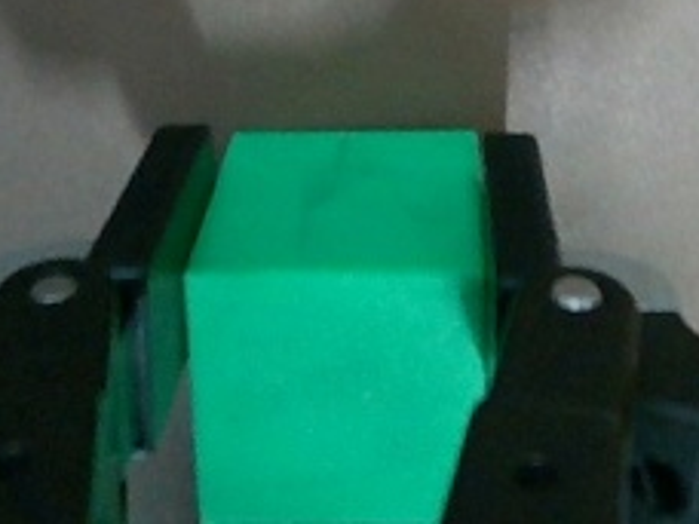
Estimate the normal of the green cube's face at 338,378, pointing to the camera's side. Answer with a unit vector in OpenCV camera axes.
x=-0.05, y=0.54, z=-0.84
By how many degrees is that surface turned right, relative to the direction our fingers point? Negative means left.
0
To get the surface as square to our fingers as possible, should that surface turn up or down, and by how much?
Turn it 6° up.
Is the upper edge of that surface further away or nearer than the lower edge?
Nearer.
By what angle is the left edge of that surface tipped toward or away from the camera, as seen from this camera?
4° away.
